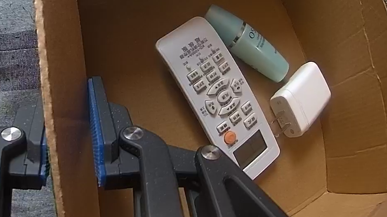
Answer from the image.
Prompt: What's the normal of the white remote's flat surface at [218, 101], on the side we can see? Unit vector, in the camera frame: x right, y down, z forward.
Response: x=0.34, y=-0.02, z=-0.94

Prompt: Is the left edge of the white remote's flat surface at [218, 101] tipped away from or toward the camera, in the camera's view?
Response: Toward

